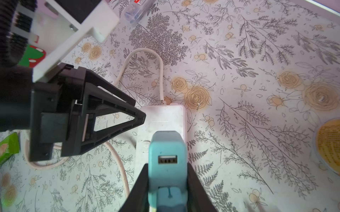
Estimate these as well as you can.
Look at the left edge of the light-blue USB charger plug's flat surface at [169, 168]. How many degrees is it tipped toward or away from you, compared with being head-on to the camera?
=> 3° toward me
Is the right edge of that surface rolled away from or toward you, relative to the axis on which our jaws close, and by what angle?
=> 2° away from me
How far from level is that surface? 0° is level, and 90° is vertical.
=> 21°
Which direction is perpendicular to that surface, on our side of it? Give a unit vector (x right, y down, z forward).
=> x=0.06, y=-0.02, z=-1.00
